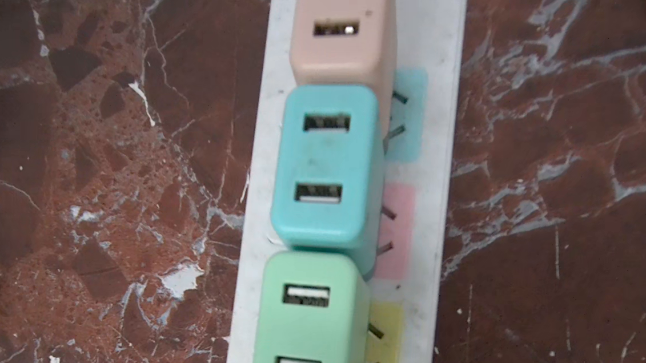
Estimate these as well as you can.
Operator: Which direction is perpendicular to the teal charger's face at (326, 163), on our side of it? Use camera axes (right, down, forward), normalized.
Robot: [-0.17, -0.42, -0.89]
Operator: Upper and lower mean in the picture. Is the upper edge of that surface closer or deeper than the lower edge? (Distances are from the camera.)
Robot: deeper
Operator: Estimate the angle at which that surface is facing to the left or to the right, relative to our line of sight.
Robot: 11 degrees to the left
